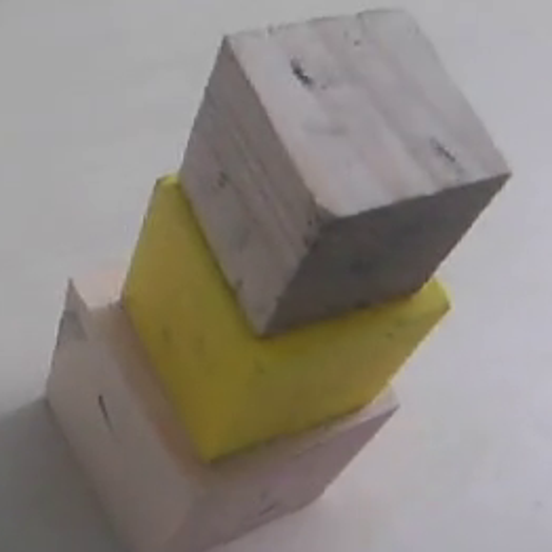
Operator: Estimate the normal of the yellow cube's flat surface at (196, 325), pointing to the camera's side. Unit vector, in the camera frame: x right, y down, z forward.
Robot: [-0.83, 0.26, -0.50]
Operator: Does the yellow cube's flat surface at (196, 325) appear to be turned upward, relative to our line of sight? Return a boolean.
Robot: False
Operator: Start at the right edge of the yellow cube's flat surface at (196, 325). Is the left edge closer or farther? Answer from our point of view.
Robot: Farther.
